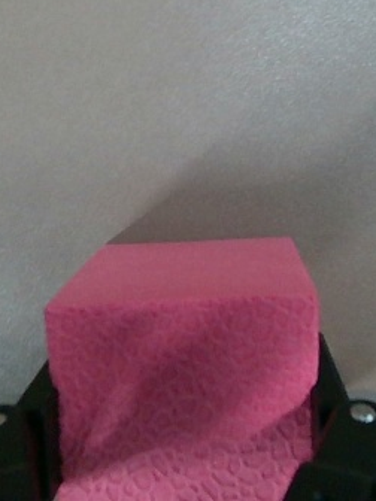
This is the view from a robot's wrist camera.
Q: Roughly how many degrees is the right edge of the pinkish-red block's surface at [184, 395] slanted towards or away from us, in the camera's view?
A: 4° towards.
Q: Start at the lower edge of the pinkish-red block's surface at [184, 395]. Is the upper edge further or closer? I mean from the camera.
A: Closer.
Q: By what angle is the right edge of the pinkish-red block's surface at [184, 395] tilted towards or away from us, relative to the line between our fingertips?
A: 1° away.
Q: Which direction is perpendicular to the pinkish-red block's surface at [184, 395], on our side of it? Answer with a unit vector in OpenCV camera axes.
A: [-0.05, 0.26, -0.96]
